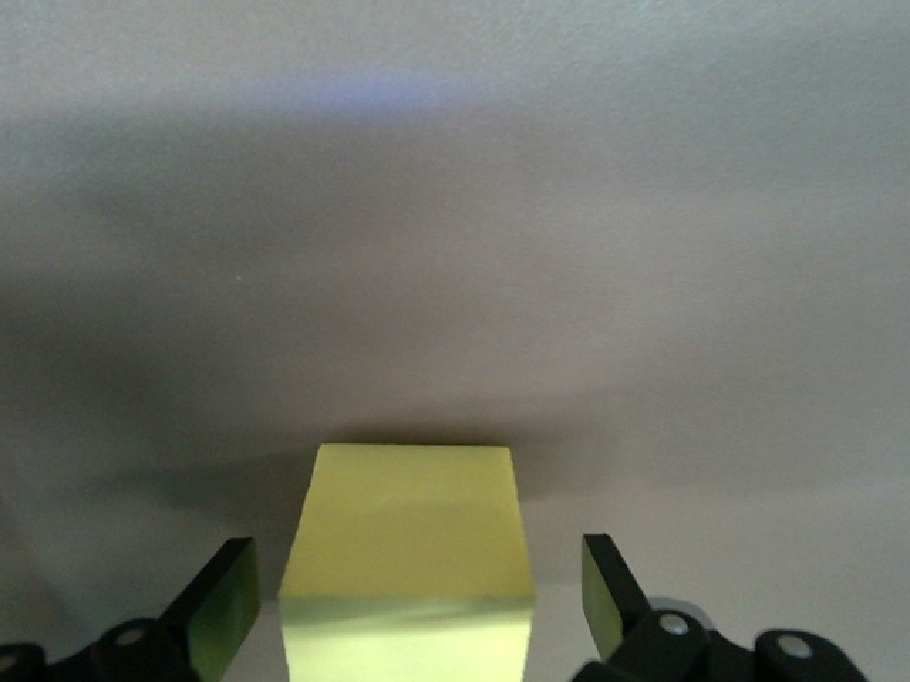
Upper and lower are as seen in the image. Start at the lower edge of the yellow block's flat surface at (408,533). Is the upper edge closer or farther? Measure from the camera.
Farther
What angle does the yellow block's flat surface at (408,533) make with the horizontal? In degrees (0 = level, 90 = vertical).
86 degrees
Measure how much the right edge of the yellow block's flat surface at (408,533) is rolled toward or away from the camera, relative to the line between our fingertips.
2 degrees away from the camera
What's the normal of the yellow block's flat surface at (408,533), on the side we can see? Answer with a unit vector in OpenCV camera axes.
x=0.02, y=-0.92, z=-0.39
